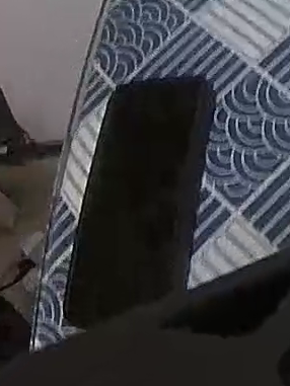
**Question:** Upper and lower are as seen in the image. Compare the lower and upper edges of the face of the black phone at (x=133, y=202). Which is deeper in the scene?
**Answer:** The upper edge

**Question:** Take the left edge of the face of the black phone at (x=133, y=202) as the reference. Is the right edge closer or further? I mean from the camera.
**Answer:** Closer

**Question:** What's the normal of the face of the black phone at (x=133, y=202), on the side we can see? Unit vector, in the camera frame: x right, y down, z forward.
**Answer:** [-0.49, -0.45, -0.75]

